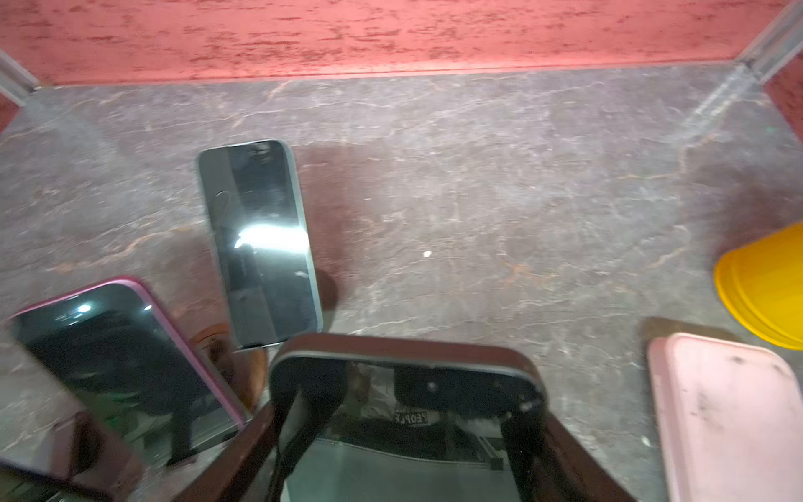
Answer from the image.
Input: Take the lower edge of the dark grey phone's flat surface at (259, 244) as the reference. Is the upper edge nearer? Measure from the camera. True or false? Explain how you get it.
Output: Normal (right, down, forward): (0.07, 0.15, -0.99)
Result: True
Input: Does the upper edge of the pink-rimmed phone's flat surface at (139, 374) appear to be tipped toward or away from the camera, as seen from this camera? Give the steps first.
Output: Normal (right, down, forward): (0.29, 0.40, -0.87)
Result: Toward the camera
